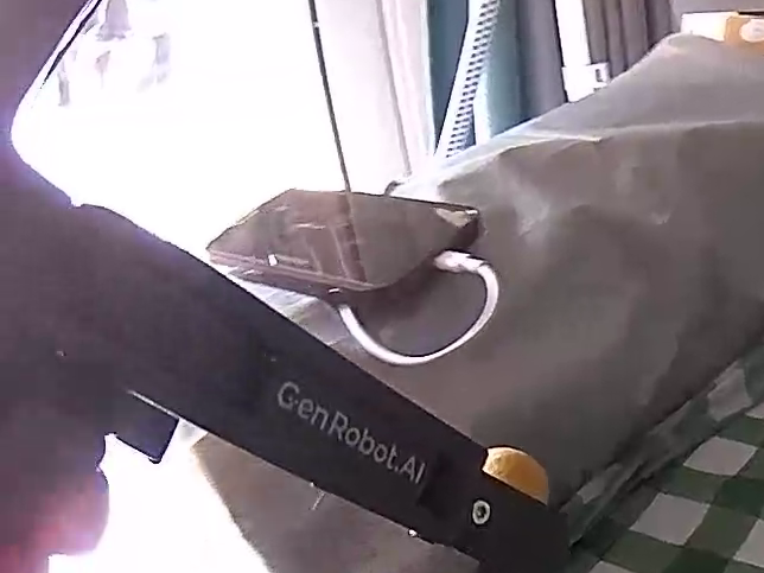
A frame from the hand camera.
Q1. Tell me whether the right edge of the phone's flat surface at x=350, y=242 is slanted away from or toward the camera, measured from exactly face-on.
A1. toward the camera

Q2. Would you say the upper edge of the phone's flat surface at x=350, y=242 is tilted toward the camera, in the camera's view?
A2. no

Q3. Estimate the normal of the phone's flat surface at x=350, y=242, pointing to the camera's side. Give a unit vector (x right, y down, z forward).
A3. [-0.28, -0.84, -0.46]

